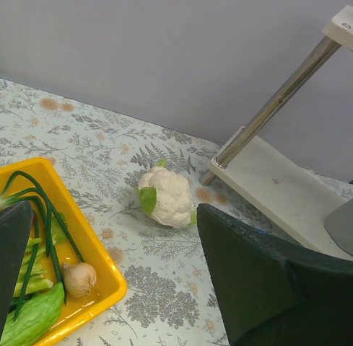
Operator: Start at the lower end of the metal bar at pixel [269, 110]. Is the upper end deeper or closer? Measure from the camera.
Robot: closer
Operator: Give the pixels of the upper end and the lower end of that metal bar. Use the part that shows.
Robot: [334, 41] and [218, 165]
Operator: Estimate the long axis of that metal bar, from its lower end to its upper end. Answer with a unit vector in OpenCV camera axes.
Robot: [0.45, -0.59, -0.68]
